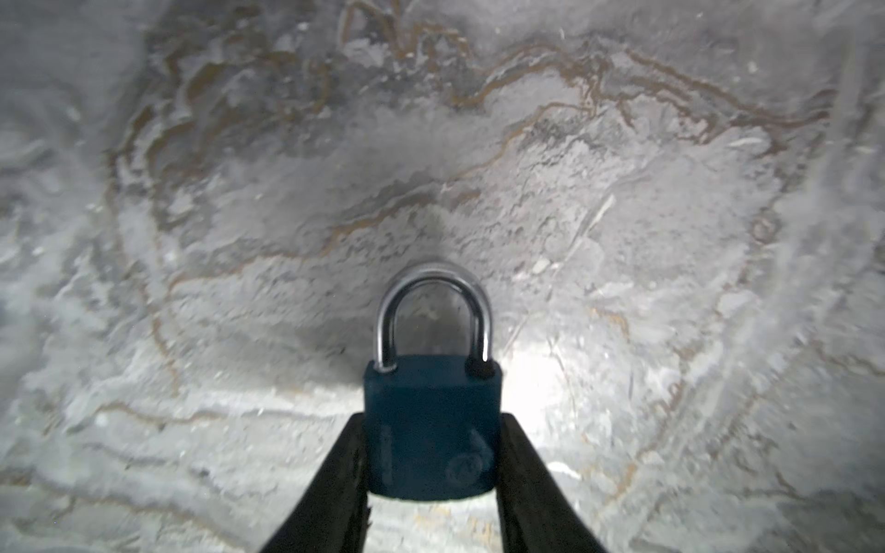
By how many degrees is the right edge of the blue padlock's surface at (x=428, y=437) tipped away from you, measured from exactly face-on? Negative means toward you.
0

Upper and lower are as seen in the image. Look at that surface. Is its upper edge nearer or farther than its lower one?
nearer

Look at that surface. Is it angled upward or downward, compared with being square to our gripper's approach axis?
up

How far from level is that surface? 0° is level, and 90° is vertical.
7°

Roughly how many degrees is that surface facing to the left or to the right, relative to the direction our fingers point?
0°

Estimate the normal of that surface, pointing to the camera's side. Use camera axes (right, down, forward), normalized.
[0.04, 0.16, -0.99]

